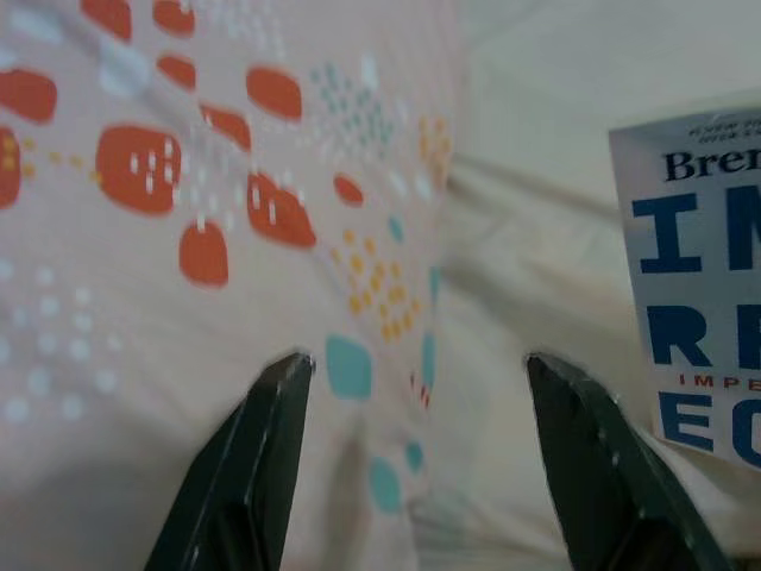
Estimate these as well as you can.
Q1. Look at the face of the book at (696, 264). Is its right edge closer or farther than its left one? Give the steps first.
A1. Normal (right, down, forward): [-0.61, 0.53, -0.58]
Result: closer

